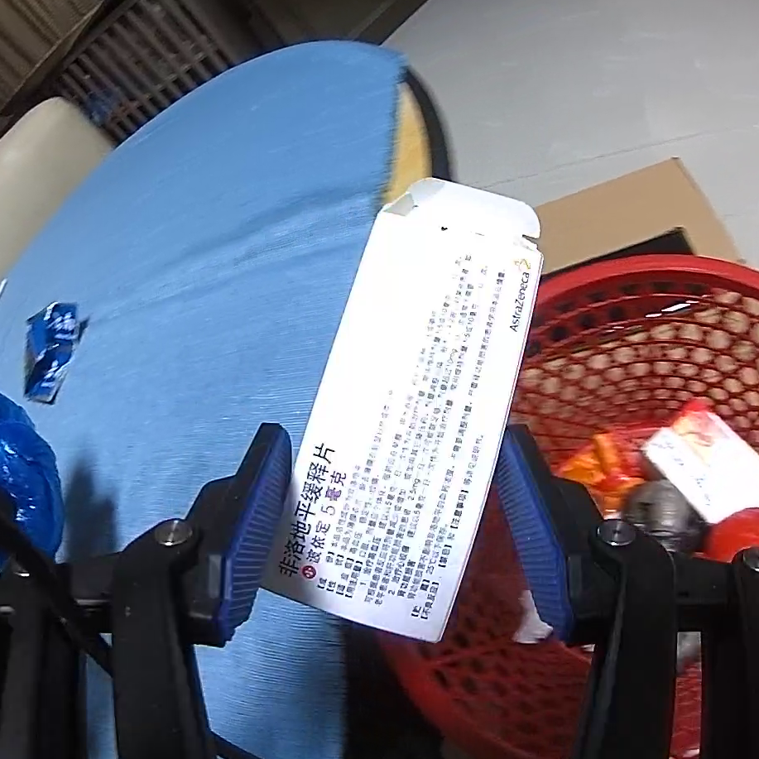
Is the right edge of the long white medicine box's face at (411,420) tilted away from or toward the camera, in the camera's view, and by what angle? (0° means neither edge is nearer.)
0 degrees
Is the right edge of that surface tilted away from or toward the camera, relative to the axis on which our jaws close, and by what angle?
3 degrees toward
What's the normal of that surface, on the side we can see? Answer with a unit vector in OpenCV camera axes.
(-0.06, -0.14, -0.99)
